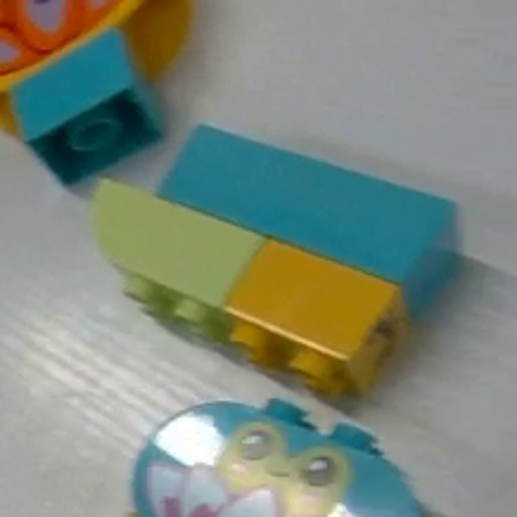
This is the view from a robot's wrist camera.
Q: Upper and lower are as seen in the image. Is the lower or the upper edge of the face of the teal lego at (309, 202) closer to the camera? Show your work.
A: Normal (right, down, forward): x=-0.19, y=-0.38, z=-0.91
Result: the lower edge
